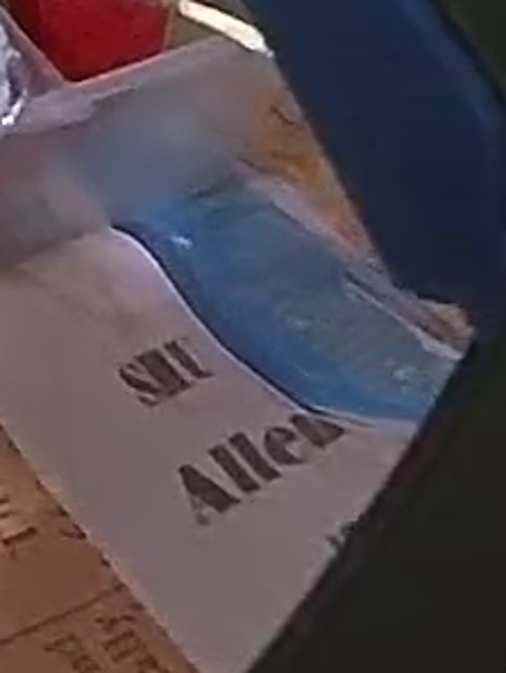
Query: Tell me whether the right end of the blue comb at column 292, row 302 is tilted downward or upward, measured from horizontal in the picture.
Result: Downward
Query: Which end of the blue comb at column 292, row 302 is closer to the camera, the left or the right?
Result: The right end
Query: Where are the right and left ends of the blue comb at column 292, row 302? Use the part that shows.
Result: column 428, row 412 and column 155, row 188
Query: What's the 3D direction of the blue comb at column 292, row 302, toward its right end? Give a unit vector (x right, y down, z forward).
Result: x=0.70, y=0.66, z=-0.27
